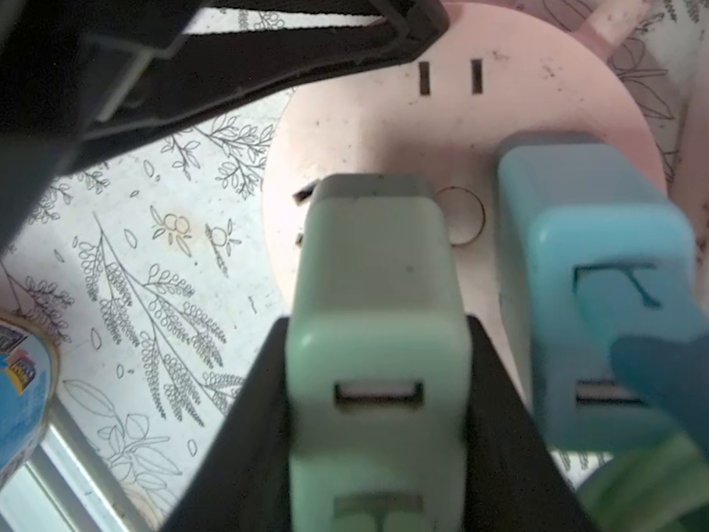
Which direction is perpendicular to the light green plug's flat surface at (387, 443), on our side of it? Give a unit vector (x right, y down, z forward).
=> (-0.04, 0.50, -0.87)
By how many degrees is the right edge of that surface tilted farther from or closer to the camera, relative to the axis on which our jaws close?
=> 1° closer
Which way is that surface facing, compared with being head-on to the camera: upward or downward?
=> down
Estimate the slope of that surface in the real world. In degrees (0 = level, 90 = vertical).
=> 8°
